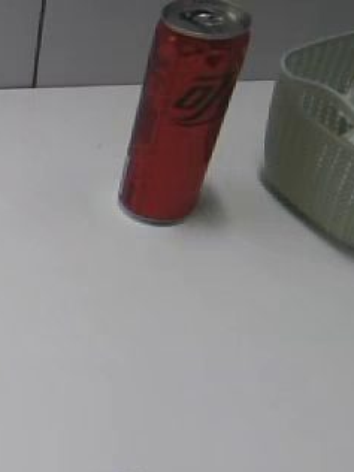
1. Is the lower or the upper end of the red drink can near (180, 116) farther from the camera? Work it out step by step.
Ends: upper (214, 0); lower (150, 221)
Axis, lower to upper (right, down, forward): [0.22, -0.77, -0.60]
Result: lower
